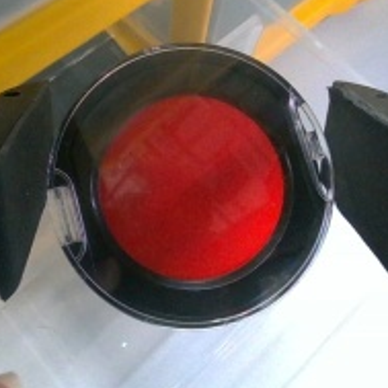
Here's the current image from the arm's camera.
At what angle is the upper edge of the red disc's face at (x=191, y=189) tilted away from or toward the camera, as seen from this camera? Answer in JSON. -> {"direction": "away", "degrees": 6}
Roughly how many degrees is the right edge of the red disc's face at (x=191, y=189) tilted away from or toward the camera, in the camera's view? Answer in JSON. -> {"direction": "away", "degrees": 5}
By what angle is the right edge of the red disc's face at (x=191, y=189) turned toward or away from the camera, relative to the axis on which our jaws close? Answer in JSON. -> {"direction": "away", "degrees": 1}
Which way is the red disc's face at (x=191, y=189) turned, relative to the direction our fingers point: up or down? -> up
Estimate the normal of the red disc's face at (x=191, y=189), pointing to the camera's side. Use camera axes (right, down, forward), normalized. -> (0.09, -0.09, -0.99)
